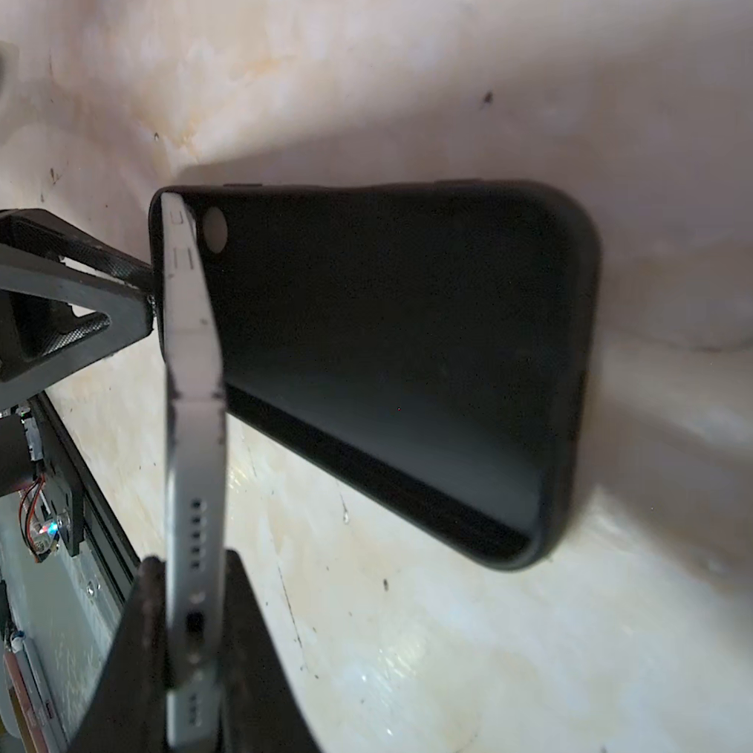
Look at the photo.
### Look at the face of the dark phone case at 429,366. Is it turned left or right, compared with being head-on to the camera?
Left

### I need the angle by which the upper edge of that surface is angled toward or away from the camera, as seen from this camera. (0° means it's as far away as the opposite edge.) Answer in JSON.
{"direction": "toward", "degrees": 18}

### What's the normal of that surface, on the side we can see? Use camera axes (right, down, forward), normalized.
(-0.60, 0.27, -0.76)

